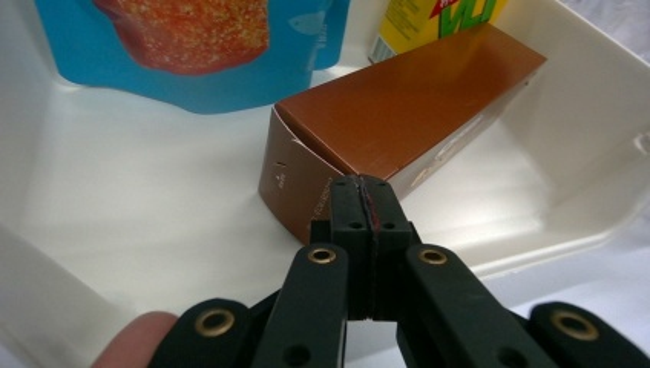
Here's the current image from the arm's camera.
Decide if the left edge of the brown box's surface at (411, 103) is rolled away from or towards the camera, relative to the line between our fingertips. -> towards
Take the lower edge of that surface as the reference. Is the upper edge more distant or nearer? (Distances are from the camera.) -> more distant
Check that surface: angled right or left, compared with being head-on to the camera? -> right
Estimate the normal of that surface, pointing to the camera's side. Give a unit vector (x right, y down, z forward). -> [0.22, -0.62, -0.76]
